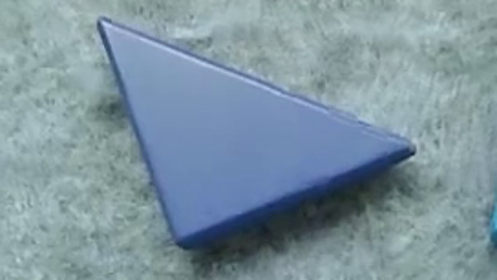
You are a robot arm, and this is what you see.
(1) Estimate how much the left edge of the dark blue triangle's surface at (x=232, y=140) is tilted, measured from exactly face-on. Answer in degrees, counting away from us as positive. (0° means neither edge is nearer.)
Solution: 10
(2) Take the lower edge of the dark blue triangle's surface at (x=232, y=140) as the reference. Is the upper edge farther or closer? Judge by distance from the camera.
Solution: Farther.
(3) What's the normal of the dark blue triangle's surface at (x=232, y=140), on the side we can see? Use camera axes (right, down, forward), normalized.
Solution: (-0.16, -0.26, -0.95)
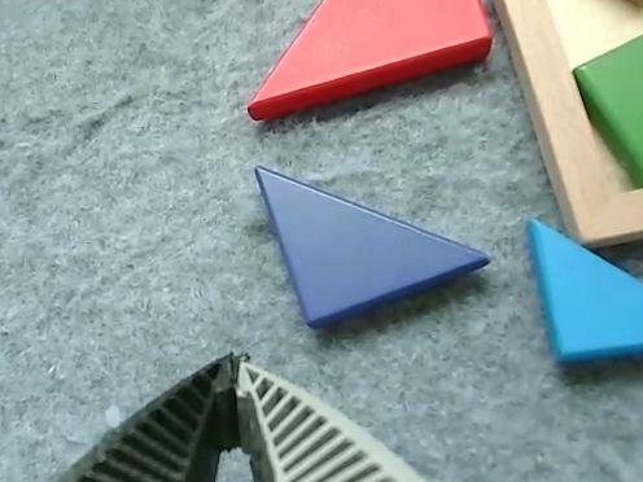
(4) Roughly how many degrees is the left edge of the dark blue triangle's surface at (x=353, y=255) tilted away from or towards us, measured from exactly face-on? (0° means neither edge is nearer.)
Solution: 6° away.
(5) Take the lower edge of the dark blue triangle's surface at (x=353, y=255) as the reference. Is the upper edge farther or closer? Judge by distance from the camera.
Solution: Farther.
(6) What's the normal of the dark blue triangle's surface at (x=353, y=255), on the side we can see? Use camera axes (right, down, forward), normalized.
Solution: (-0.15, -0.30, -0.94)
